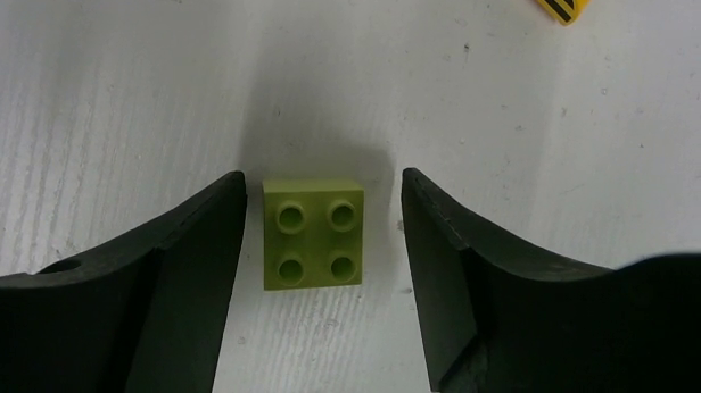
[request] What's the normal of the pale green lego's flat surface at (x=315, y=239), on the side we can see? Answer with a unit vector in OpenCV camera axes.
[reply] (0.17, 0.23, -0.96)
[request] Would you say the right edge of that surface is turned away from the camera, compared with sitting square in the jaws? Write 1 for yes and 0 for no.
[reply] 1
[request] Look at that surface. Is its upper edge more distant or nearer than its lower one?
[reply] Nearer
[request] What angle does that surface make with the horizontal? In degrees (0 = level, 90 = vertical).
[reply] 3 degrees
